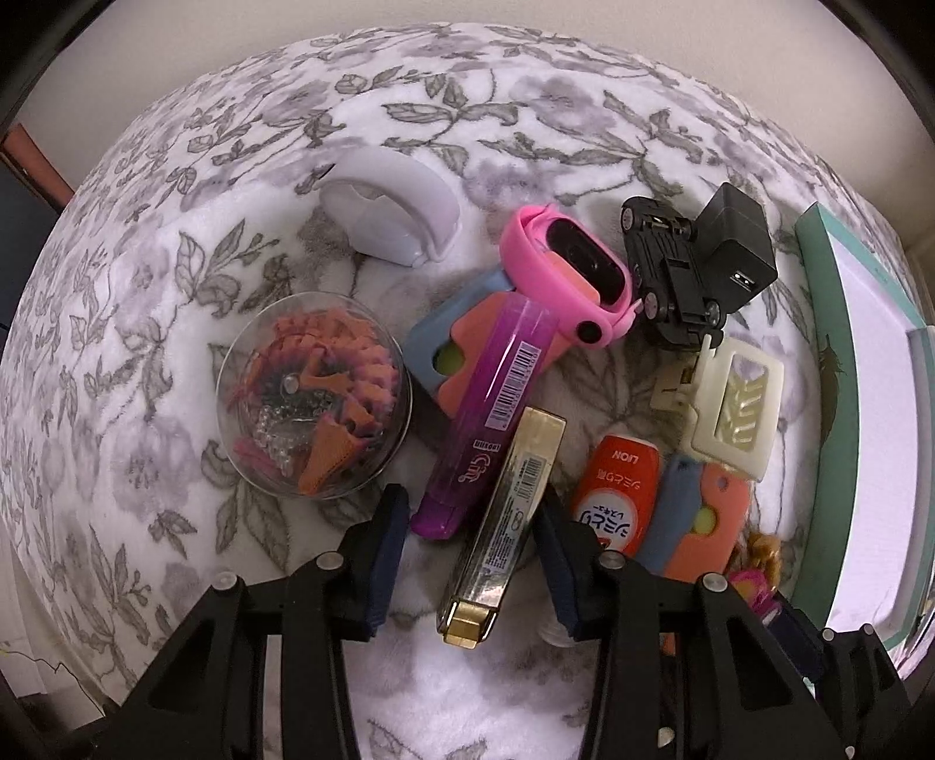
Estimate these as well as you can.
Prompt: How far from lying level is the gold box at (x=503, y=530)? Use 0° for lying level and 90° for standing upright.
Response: 2°

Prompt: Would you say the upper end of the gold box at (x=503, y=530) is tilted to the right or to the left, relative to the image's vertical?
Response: right

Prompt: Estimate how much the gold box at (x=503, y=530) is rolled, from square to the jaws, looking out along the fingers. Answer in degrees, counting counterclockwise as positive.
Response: -23

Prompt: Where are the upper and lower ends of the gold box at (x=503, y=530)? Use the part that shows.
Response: (x=545, y=411) and (x=454, y=646)

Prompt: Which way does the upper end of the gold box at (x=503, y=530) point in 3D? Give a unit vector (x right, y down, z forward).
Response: (0.35, -0.89, 0.27)

